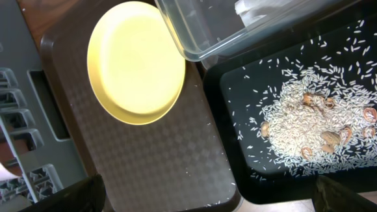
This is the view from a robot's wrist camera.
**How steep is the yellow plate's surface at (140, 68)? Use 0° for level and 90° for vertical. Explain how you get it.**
Normal (right, down, forward): x=-0.42, y=0.14, z=-0.89
Up: x=-0.43, y=0.14, z=-0.89
Result: 0 degrees

